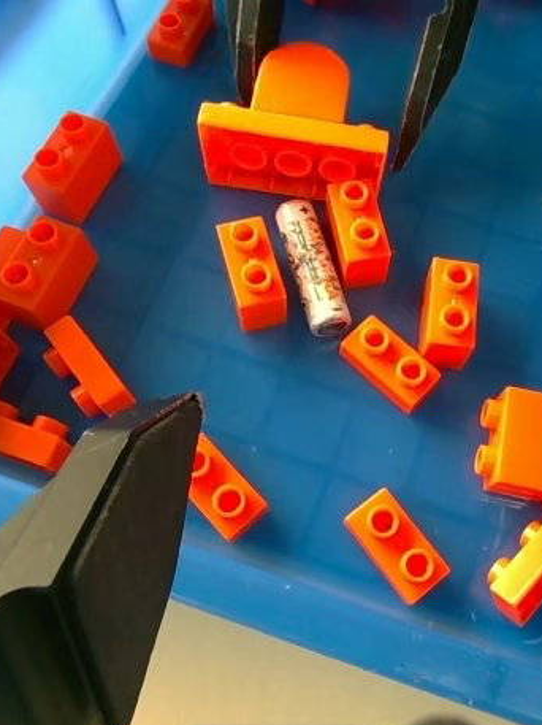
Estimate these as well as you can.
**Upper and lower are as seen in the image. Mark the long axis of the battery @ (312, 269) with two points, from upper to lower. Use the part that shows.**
(290, 200) and (334, 335)

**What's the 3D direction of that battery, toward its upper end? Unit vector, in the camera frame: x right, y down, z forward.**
(-0.25, -0.90, 0.36)

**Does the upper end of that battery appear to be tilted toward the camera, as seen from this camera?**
nope

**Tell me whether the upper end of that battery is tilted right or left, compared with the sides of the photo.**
left

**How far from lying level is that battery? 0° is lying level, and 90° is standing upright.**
1°

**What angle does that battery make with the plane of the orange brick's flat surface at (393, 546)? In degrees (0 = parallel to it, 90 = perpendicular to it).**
4°

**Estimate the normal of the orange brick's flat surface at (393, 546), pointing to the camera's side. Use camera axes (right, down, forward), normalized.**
(-0.10, -0.41, -0.91)

